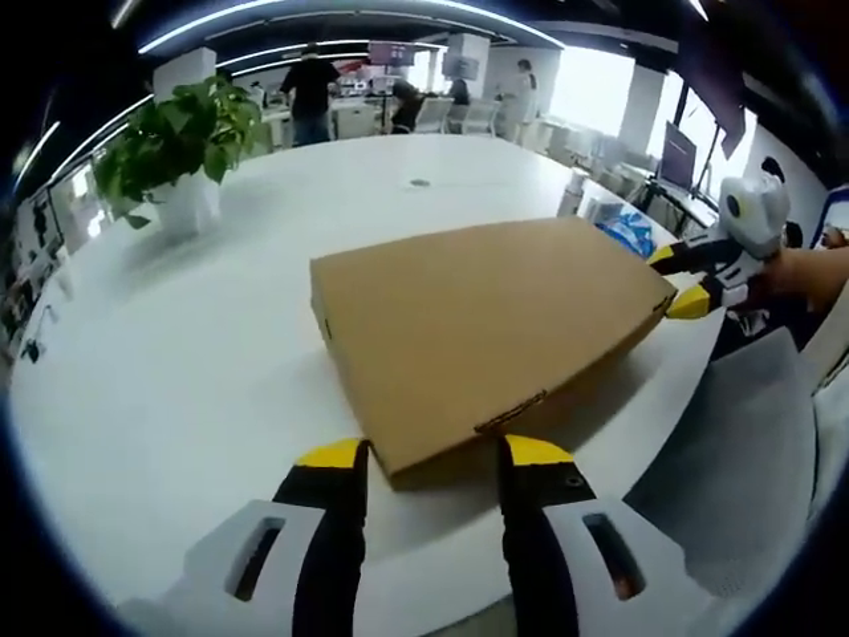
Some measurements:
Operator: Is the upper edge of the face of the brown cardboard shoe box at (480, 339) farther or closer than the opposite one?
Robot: Farther.
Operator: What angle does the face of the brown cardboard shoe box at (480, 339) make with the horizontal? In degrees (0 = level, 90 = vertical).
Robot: 1 degree.
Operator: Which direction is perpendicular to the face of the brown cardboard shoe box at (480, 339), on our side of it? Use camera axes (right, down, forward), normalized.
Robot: [0.06, -0.67, -0.74]
